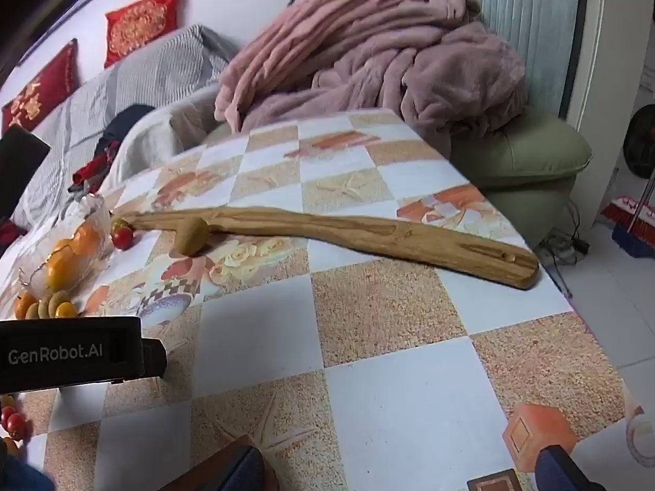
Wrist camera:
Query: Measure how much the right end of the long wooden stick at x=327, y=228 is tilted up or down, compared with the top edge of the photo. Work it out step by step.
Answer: Ends: right x=538, y=274; left x=115, y=220
Result: down by 7°
